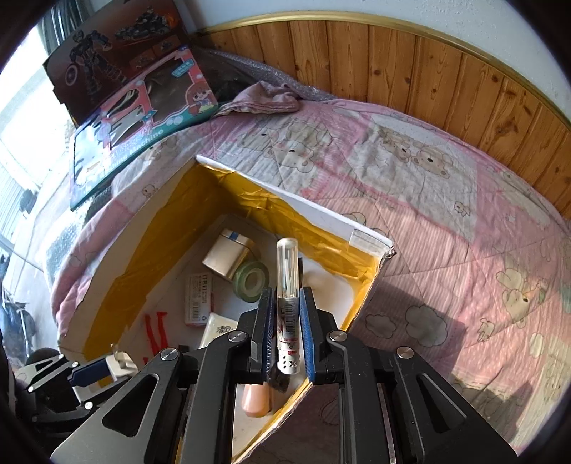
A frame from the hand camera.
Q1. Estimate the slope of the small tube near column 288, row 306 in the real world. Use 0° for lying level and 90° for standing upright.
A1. 11 degrees

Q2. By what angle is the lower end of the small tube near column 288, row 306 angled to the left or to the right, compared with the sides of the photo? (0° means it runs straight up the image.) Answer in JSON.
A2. {"direction": "none", "degrees": 0}

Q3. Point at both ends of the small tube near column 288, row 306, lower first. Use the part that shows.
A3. column 288, row 374 and column 287, row 237

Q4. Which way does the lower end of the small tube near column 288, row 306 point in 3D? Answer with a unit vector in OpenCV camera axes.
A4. [0.01, 0.95, -0.32]

